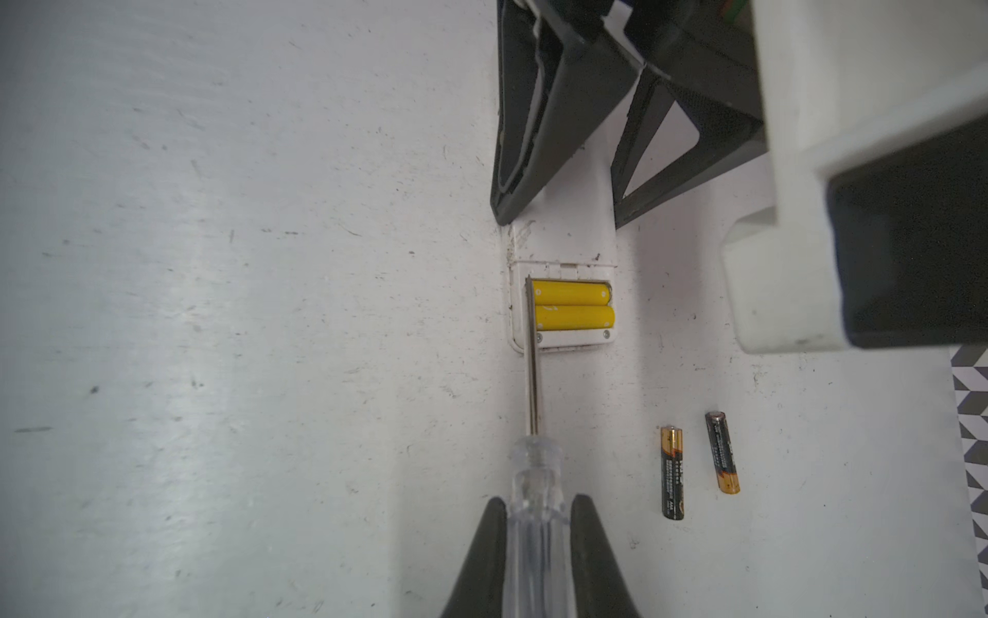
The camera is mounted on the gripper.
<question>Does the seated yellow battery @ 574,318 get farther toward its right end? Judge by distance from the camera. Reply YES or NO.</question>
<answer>YES</answer>
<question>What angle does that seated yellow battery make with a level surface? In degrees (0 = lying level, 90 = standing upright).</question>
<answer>1 deg</answer>
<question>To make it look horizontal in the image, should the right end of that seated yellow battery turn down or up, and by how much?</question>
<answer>turn it 1 deg down</answer>
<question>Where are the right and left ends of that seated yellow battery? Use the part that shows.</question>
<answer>614,317 and 535,318</answer>
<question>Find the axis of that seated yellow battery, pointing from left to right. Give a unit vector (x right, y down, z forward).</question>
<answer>(0.95, -0.01, 0.31)</answer>
